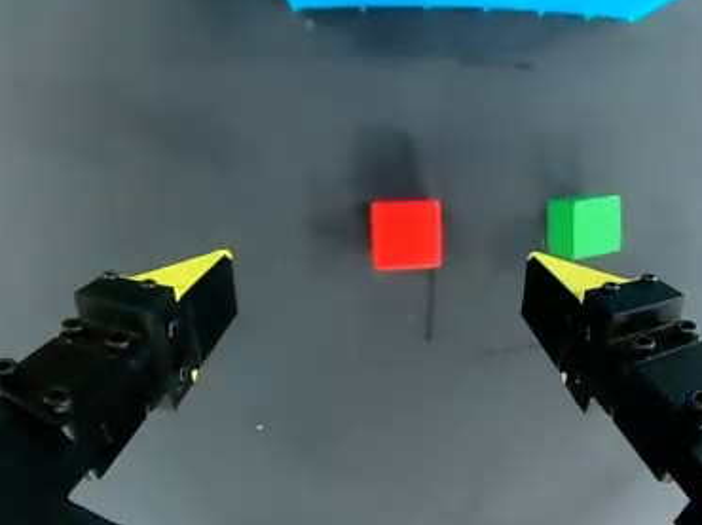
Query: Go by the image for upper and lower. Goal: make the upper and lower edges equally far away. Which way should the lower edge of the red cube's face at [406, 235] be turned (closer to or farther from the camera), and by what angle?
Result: turn it 9° closer to the camera
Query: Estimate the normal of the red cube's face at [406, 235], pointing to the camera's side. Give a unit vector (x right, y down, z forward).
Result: [-0.01, 0.21, -0.98]
